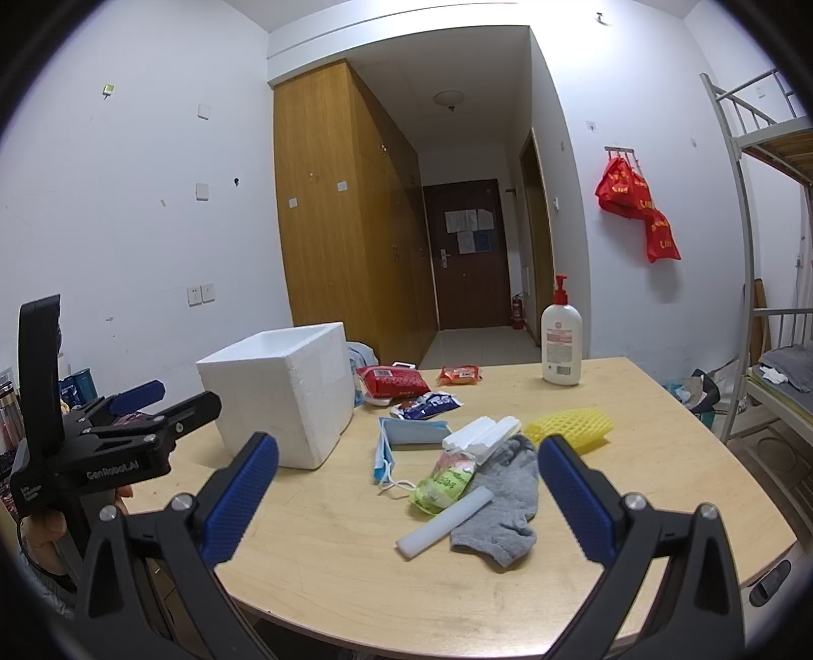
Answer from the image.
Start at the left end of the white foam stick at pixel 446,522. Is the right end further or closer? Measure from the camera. Further
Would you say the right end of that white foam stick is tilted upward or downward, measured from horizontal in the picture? Upward
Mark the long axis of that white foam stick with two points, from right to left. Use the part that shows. 489,489 and 401,552
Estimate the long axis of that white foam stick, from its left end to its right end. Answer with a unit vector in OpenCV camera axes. [0.80, -0.28, 0.53]
